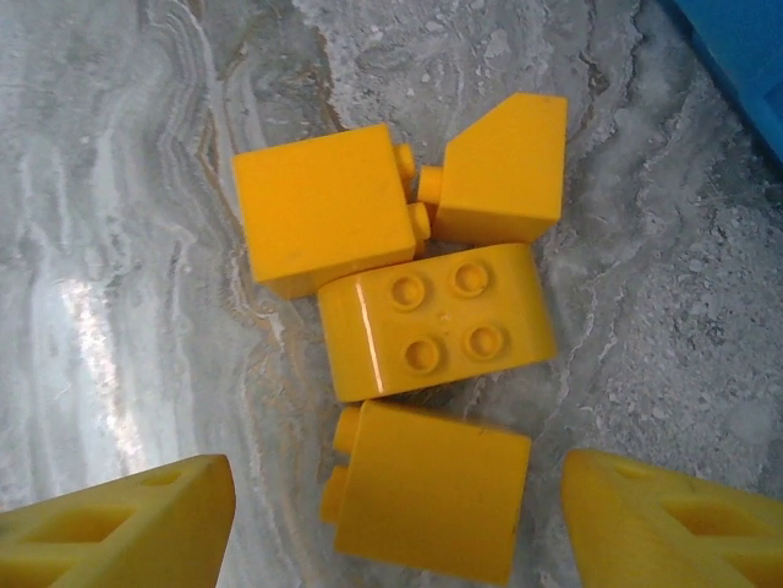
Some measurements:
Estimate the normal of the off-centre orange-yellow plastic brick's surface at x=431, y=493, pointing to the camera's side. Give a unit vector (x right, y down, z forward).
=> x=-0.01, y=-0.15, z=-0.99
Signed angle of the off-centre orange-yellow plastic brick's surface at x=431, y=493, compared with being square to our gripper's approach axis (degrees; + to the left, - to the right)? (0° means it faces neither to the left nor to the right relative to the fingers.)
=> 0
